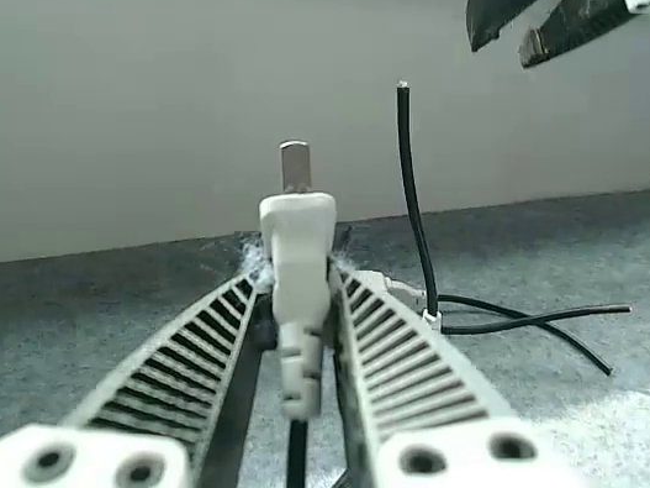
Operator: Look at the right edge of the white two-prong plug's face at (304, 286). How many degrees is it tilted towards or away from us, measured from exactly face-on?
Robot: 3° away from us
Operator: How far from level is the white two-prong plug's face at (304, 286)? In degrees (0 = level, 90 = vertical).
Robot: 48°
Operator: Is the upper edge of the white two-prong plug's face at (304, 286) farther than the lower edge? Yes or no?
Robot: yes
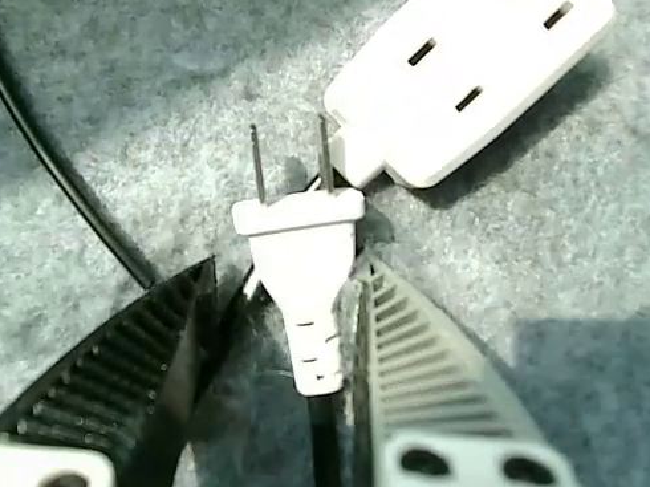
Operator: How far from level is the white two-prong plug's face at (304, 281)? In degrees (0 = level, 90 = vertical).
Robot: 10°
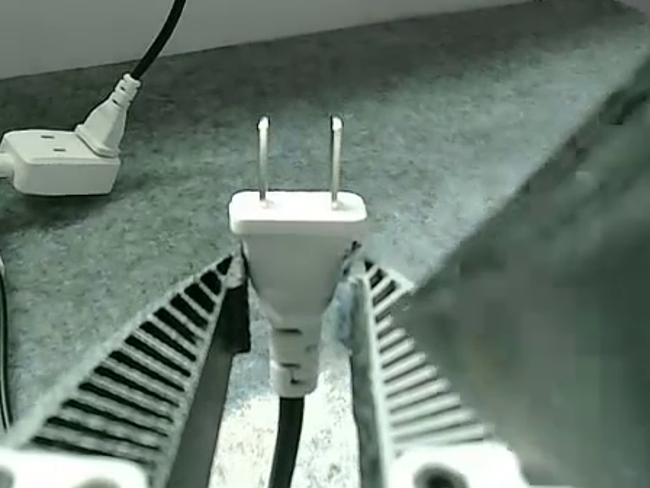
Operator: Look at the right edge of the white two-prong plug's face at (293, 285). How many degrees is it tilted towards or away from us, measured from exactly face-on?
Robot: 1° away from us
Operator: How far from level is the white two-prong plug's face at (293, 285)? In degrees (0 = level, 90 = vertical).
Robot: 74°
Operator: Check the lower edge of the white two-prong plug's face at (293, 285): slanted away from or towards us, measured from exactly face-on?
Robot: away from us
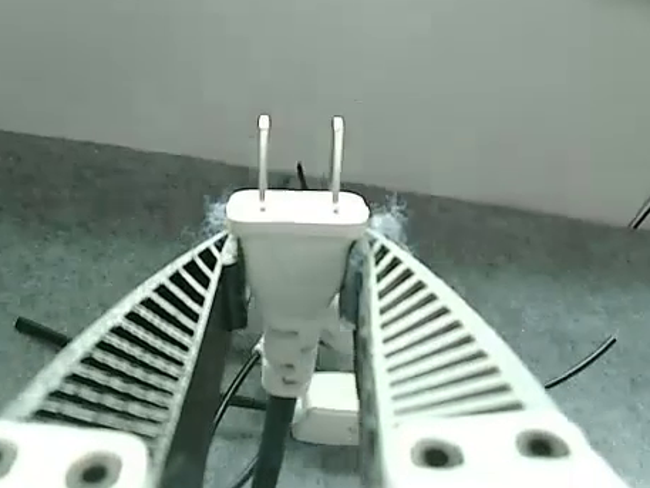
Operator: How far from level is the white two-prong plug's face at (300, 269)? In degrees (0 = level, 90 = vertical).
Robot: 90°
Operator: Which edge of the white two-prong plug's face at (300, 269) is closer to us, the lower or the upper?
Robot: the upper edge
